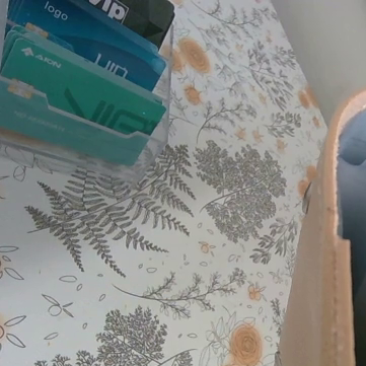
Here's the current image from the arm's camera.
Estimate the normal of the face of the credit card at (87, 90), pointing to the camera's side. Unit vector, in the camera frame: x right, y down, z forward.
x=0.39, y=0.55, z=-0.74
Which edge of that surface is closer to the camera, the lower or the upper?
Upper.
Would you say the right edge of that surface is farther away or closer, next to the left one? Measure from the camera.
Farther away.
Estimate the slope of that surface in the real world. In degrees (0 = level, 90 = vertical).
58 degrees.
